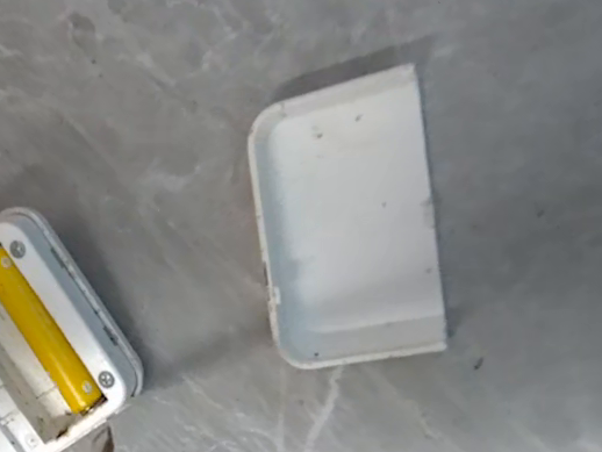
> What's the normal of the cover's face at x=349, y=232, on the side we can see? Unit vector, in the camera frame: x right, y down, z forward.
x=-0.16, y=-0.07, z=-0.98
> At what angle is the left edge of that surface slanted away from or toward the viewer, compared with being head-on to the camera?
Away by 6 deg
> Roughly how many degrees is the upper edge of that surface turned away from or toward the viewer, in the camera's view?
Away by 4 deg
